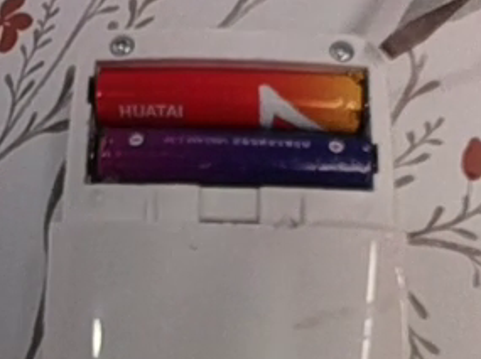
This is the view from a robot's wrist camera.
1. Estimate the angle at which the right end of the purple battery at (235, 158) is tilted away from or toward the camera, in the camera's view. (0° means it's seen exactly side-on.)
0 degrees
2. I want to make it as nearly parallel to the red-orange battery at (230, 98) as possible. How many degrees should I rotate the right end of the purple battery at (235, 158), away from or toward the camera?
0 degrees
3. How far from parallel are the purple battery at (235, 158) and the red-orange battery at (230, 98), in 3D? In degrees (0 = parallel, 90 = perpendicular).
1 degree
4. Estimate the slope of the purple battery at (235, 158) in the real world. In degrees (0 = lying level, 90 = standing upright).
4 degrees
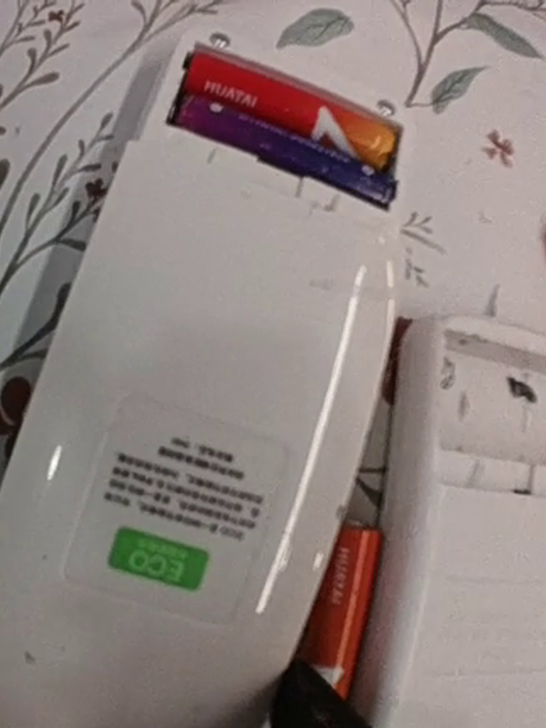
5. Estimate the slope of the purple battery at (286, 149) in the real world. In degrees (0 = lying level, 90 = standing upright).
1 degree
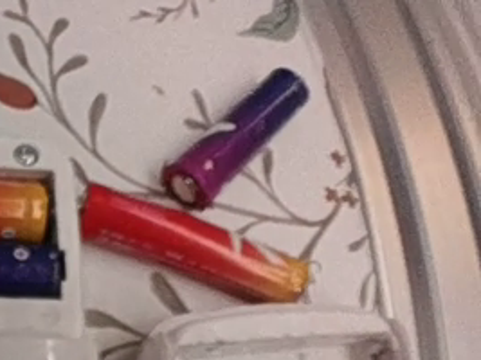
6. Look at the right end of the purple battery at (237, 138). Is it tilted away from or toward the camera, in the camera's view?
Away
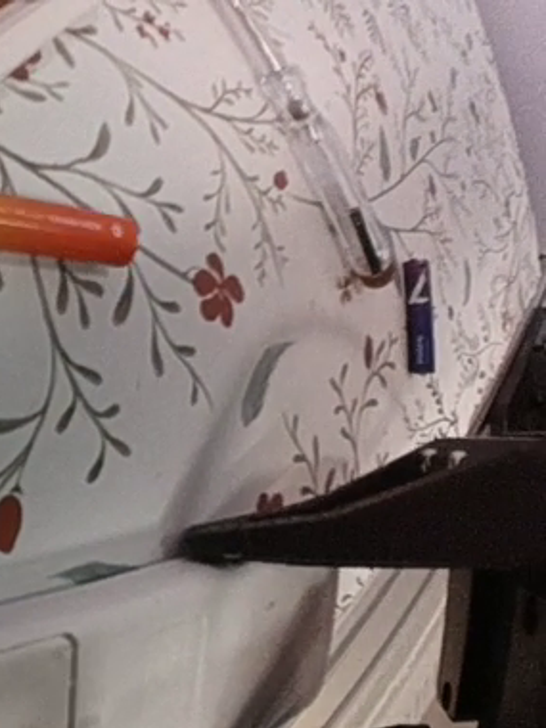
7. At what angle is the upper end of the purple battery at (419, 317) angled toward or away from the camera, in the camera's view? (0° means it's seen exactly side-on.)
Away by 4 degrees
